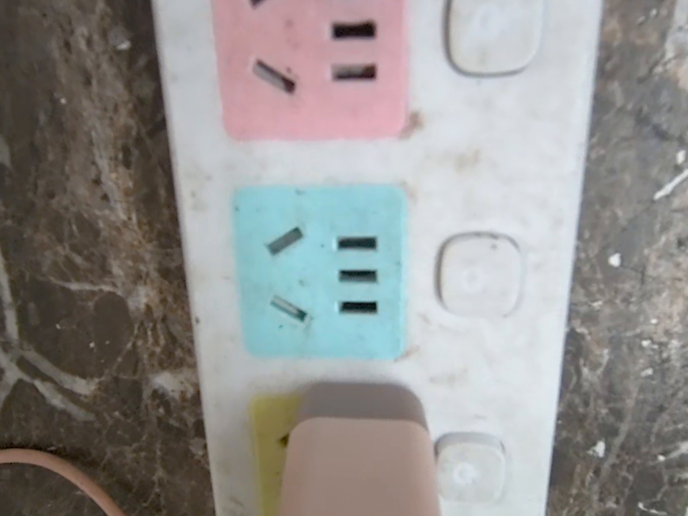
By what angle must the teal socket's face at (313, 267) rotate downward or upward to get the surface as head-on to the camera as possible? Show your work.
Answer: Normal (right, down, forward): [-0.09, 0.30, -0.95]
Result: Turn it 19° up
